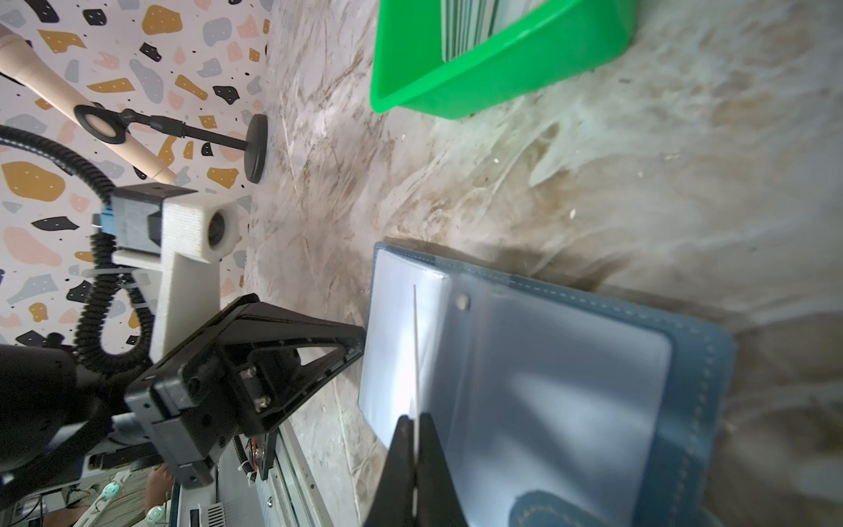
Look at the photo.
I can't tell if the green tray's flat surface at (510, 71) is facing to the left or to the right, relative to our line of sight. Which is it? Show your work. Normal (right, down, forward): x=0.09, y=0.98, z=0.18
Result: To the right.
